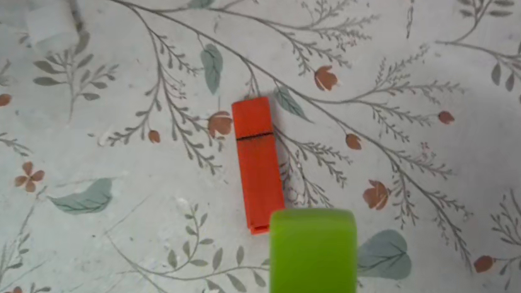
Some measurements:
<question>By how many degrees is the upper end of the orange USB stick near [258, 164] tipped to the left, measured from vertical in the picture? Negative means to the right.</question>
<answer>6</answer>
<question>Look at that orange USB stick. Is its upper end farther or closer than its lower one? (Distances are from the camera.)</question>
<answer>farther</answer>
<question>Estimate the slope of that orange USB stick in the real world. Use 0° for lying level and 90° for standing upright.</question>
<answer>0°</answer>
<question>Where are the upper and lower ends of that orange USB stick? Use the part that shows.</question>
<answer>[251, 98] and [265, 233]</answer>
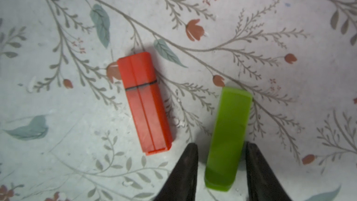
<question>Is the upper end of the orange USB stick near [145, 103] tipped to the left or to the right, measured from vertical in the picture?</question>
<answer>left</answer>
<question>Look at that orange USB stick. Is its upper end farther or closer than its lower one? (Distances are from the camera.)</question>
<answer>closer</answer>
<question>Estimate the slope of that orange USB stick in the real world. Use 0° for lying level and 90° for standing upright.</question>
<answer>0°</answer>
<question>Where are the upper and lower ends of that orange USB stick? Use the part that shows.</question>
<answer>[131, 55] and [160, 154]</answer>
